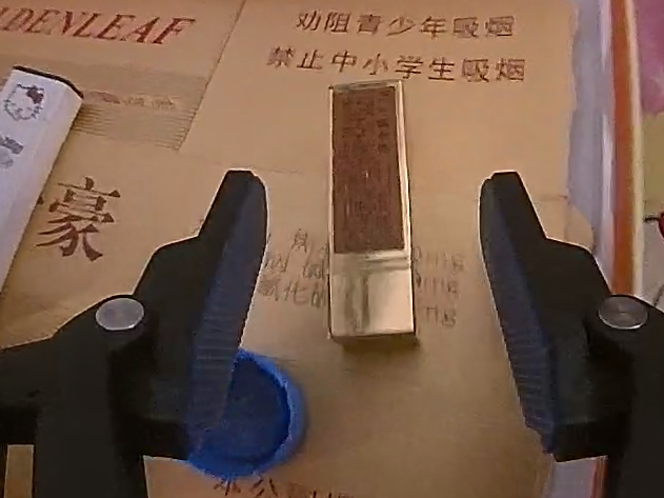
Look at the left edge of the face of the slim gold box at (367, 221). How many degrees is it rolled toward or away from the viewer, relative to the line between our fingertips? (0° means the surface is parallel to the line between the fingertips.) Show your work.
Normal (right, down, forward): [-0.21, -0.28, -0.93]
Line between the fingertips: [1.00, 0.01, -0.06]
Result: Away by 9 degrees
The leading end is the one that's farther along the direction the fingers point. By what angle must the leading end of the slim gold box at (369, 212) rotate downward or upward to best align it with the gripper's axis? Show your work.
Ends: upper (365, 82); lower (373, 342)
Axis, lower to upper (right, down, forward): [0.00, -0.96, 0.29]
Fingers: [0.06, -0.57, 0.82]
Result: Turn it down by 38 degrees
